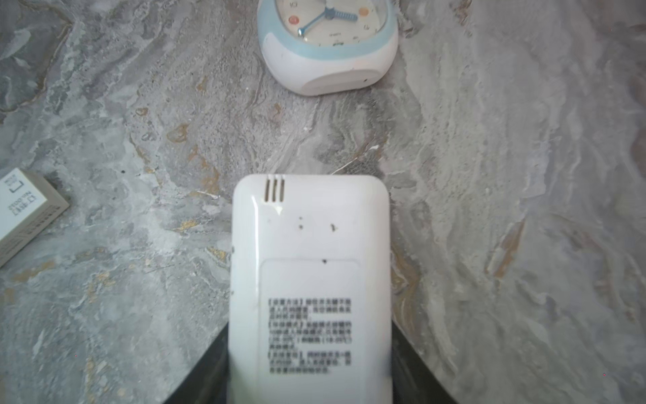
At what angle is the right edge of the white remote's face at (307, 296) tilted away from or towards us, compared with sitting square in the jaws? 0°
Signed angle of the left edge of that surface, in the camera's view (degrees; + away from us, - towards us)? 0
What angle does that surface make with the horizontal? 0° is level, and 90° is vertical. 10°
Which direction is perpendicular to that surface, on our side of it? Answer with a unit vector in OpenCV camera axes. (0.07, -0.10, -0.99)
